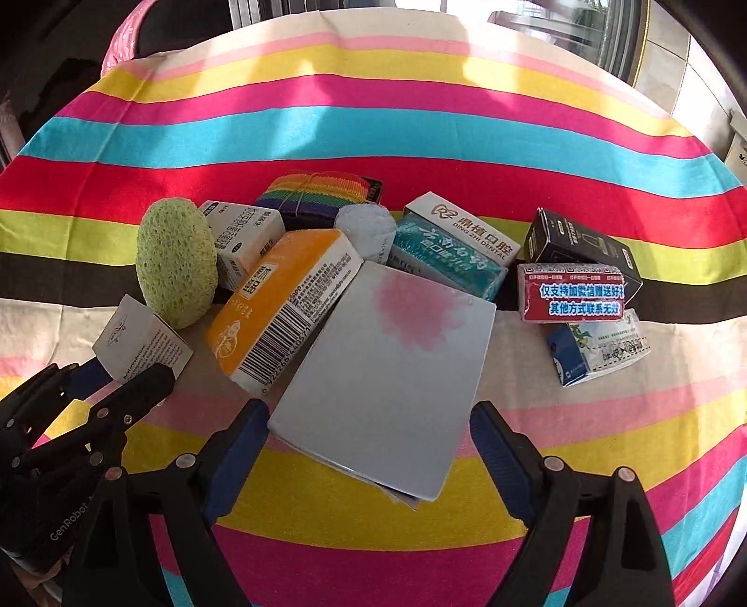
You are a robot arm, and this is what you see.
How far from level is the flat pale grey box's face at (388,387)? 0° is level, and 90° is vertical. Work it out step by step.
Normal (right, down, forward): [0.00, -0.55, -0.84]
Up: [-0.01, -0.55, -0.84]
Result: 0°
